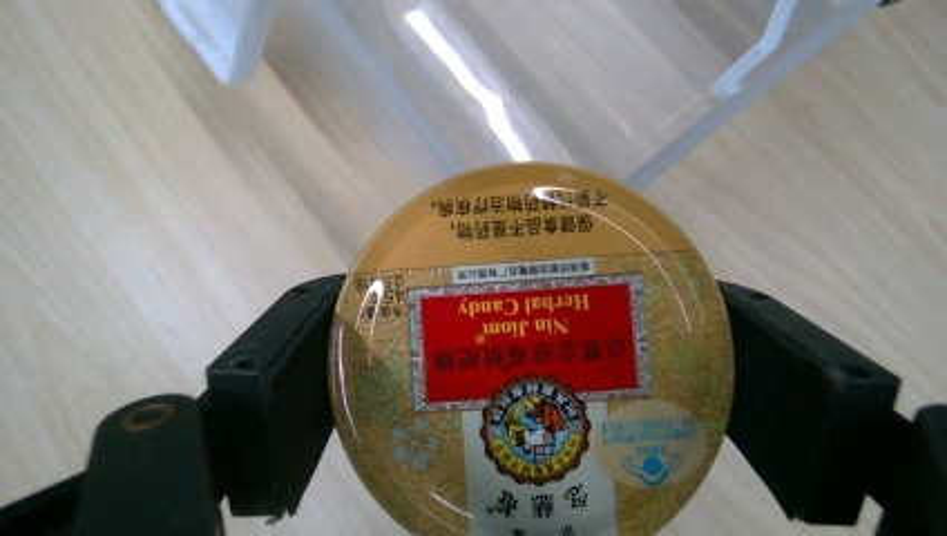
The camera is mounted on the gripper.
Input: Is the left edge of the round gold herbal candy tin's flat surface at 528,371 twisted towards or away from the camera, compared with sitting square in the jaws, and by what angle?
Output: 2 degrees away
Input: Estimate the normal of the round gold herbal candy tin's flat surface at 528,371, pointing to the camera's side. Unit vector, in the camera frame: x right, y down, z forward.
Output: [-0.02, -0.08, -1.00]
